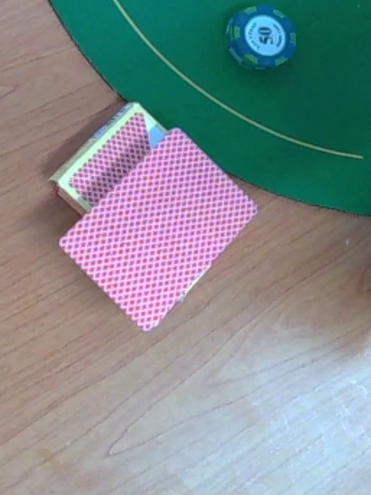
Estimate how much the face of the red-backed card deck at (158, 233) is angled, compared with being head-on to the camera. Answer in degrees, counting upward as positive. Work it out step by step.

Normal (right, down, forward): [0.27, -0.07, -0.96]
Result: 5

